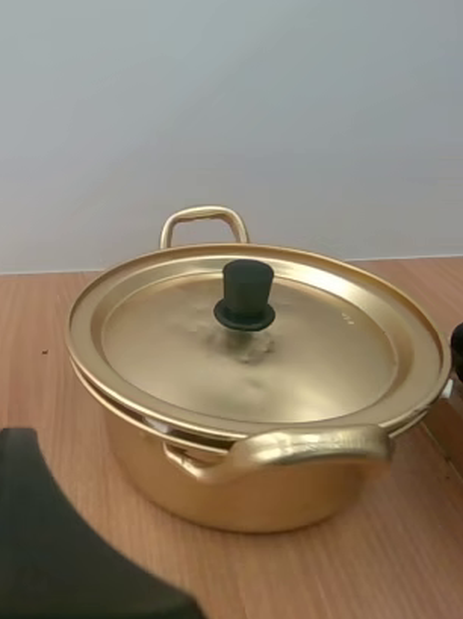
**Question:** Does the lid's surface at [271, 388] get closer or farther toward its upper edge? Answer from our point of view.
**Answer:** Farther

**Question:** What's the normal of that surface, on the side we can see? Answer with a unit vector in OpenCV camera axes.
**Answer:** x=0.06, y=-0.86, z=-0.50

